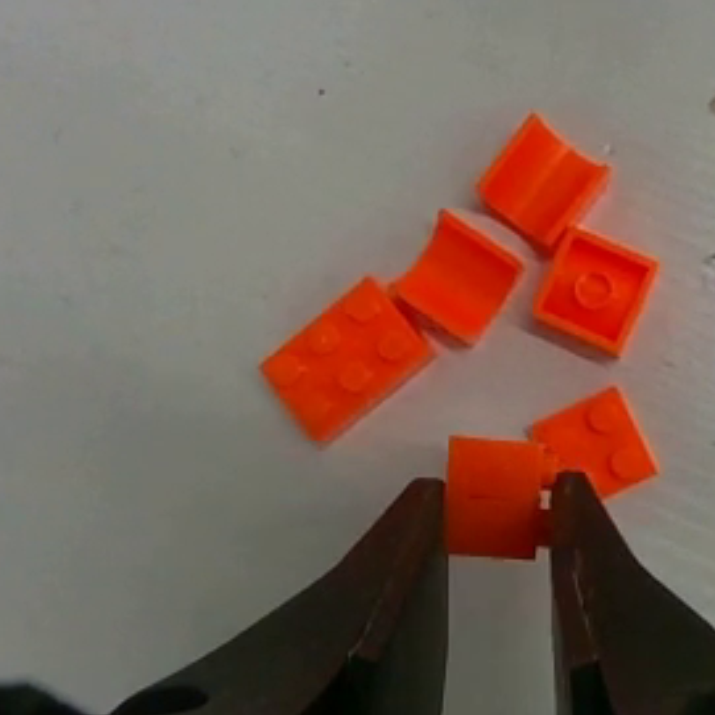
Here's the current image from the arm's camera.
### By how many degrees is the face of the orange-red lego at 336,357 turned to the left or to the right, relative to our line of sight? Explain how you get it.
Normal (right, down, forward): (-0.28, -0.09, -0.95)
Result: 18° to the left

